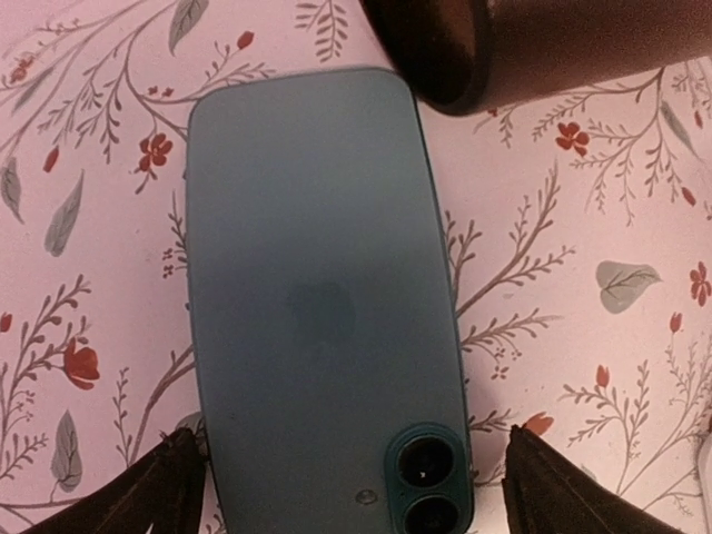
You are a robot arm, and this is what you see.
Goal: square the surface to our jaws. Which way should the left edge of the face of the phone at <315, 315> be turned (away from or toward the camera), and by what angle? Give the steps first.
Normal (right, down, forward): (0.01, -0.16, -0.99)
Line between the fingertips: (1.00, 0.00, 0.00)
Result: 0°.
